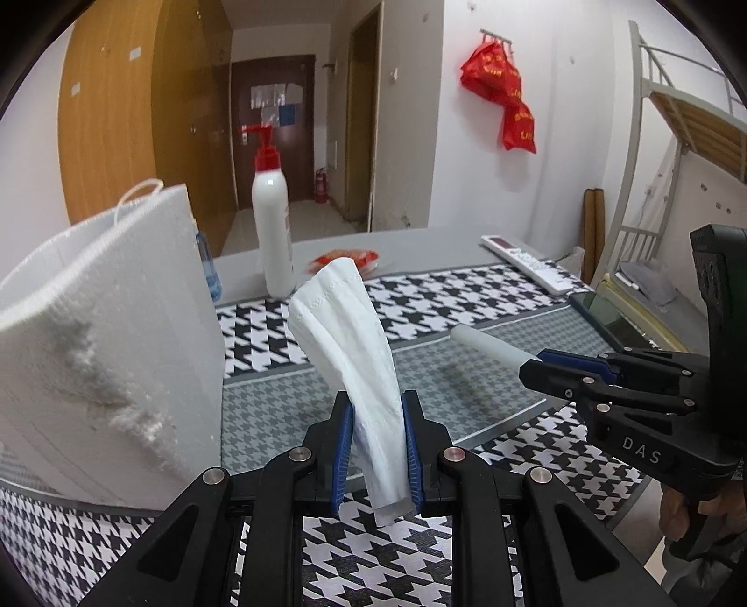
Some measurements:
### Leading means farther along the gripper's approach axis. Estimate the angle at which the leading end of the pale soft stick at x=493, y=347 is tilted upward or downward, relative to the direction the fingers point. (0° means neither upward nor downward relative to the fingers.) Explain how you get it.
Ends: left x=452, y=327; right x=534, y=367
Axis, right to left (right, down, forward): [-0.50, -0.26, 0.83]
Fingers: [0.00, -0.19, 0.98]
Result: 6 degrees upward

